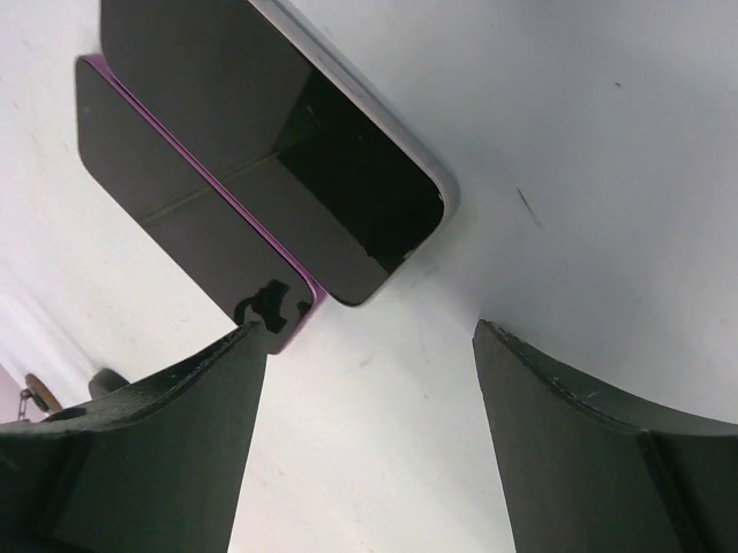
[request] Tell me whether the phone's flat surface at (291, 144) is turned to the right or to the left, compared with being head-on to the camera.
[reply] Left.
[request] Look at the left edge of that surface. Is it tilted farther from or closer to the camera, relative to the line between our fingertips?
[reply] Farther.
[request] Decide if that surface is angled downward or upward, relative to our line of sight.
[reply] Down.
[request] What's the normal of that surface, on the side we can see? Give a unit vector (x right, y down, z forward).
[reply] x=-0.54, y=0.47, z=-0.69
